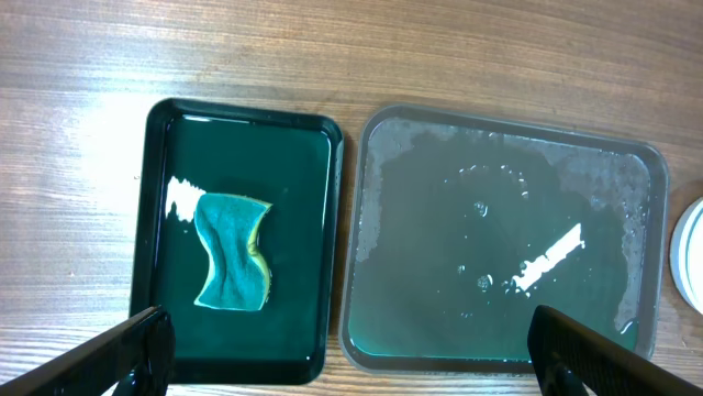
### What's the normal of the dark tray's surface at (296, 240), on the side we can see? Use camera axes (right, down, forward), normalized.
x=0.17, y=0.00, z=-0.99

